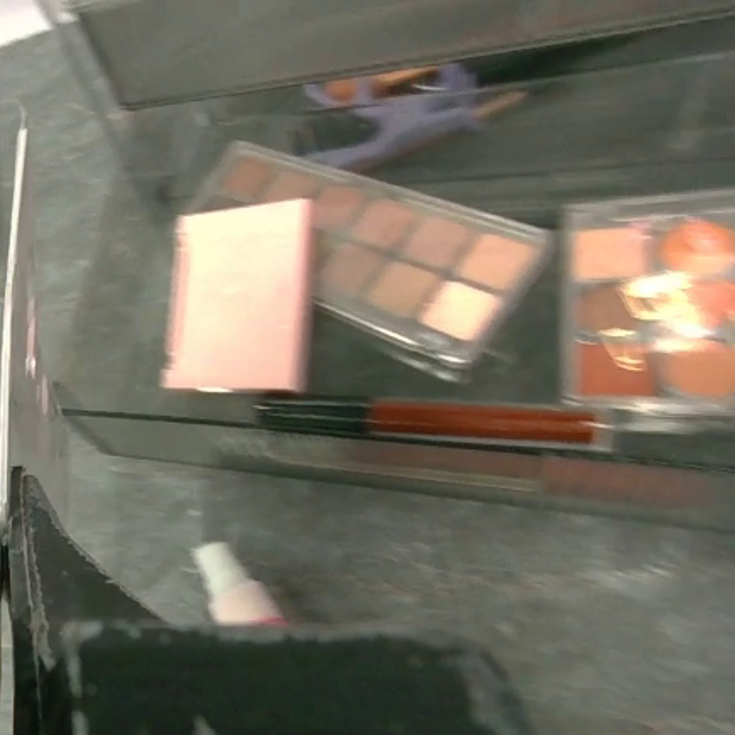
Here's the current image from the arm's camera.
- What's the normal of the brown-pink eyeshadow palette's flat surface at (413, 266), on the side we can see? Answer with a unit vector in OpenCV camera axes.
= x=-0.10, y=-0.40, z=-0.91
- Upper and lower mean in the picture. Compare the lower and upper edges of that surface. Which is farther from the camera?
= the upper edge
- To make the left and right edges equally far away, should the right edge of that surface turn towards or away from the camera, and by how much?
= turn it away from the camera by 5 degrees
